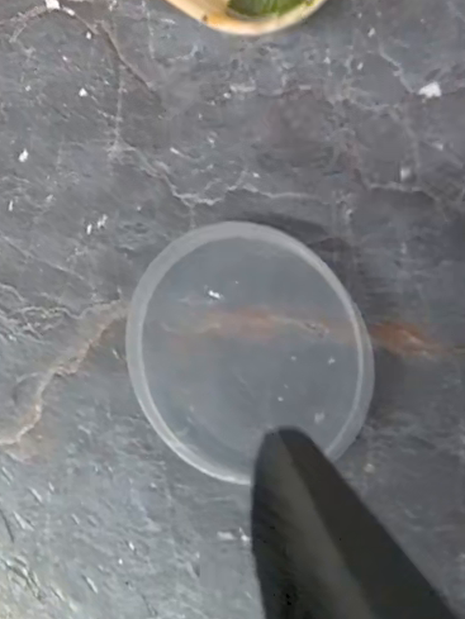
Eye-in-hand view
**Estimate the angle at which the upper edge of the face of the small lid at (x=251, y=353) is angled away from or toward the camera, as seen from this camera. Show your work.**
Normal (right, down, forward): x=-0.12, y=-0.13, z=-0.98
Result: away from the camera by 5 deg

